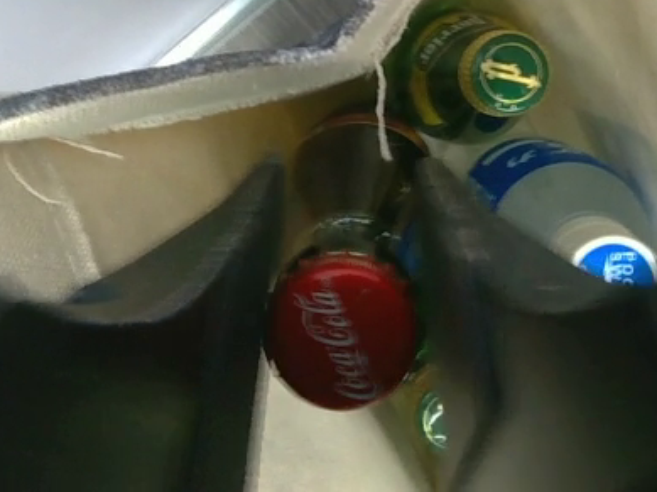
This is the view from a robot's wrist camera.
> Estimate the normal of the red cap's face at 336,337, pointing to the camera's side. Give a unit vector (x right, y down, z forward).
(-0.04, 0.41, -0.91)
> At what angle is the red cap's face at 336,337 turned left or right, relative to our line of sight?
left by 2°
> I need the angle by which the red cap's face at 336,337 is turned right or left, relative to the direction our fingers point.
0°
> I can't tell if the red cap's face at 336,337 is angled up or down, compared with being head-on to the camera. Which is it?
down
